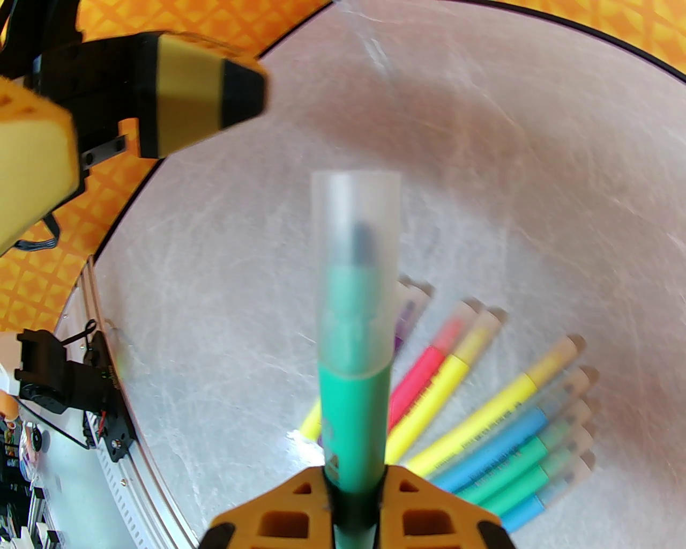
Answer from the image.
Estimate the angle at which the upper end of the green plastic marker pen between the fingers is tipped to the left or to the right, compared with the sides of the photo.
2 deg to the right
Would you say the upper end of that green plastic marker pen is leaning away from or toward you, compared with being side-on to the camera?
Toward me
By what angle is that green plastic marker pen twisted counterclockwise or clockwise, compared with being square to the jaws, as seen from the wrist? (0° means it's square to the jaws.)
1 deg clockwise
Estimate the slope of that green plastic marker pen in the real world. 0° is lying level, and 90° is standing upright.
34 deg
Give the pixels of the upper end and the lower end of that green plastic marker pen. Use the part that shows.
(x=359, y=171) and (x=349, y=548)
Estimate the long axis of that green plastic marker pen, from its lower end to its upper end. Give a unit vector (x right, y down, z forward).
(0.01, -0.97, -0.24)
